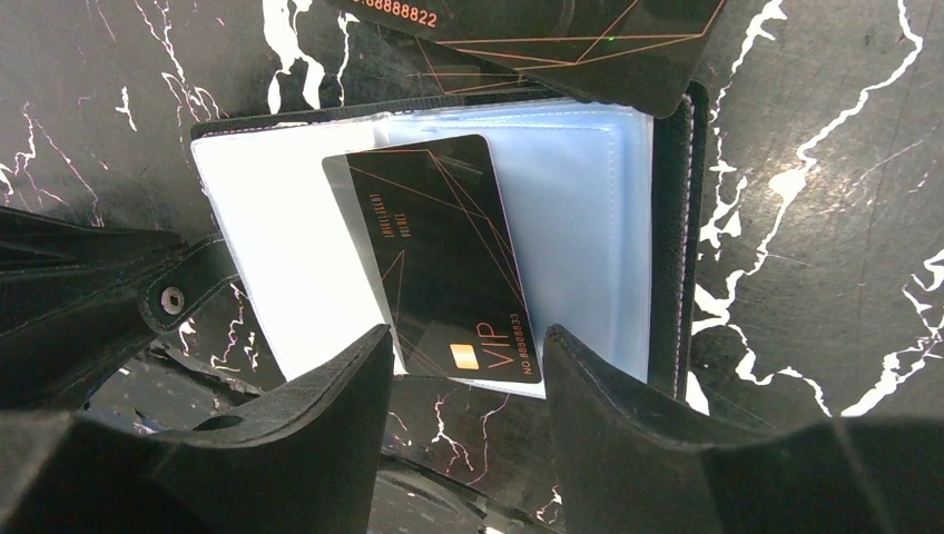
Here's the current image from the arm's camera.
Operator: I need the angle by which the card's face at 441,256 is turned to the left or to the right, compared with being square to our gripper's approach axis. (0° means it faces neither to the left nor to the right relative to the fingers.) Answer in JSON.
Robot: {"direction": "left", "degrees": 23}
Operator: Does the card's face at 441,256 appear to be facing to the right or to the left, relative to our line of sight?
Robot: left
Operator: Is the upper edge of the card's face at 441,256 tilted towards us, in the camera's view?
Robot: yes
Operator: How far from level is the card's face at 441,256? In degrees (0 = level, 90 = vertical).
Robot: 2°
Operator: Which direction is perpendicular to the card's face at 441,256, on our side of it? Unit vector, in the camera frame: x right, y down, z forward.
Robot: (-0.37, 0.51, -0.78)
